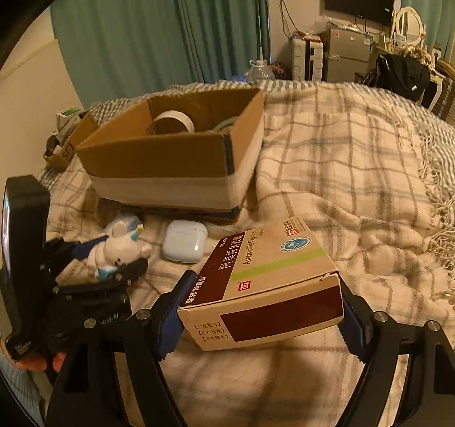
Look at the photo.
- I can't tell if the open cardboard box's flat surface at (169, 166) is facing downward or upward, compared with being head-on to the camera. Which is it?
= down
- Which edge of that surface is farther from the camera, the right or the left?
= left
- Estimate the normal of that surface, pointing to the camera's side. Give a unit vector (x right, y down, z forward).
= (-0.22, 0.71, -0.67)
